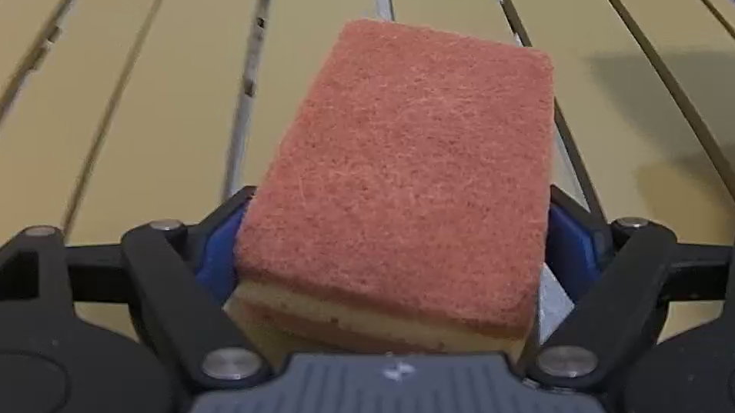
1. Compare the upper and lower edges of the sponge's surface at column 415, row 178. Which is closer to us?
the lower edge
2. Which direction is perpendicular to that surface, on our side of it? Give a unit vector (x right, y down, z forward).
(-0.02, -0.58, -0.81)
